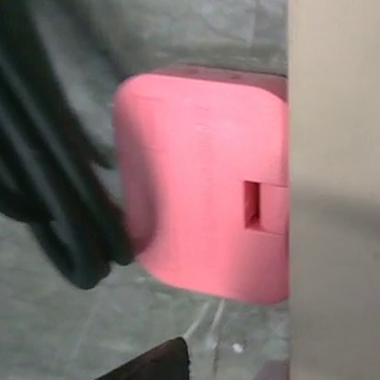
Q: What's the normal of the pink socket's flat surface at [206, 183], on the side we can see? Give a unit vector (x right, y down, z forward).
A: x=-0.45, y=0.36, z=-0.82
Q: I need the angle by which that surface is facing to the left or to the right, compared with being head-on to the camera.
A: left by 27°
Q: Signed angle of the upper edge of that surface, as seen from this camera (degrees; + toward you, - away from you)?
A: 22
